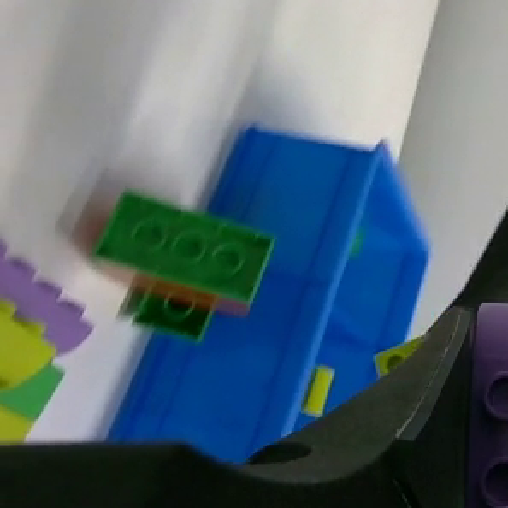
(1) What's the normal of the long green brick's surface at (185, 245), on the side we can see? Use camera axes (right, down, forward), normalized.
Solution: x=0.02, y=-0.13, z=-0.99
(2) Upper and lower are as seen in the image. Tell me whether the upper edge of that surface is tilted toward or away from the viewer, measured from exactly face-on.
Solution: away
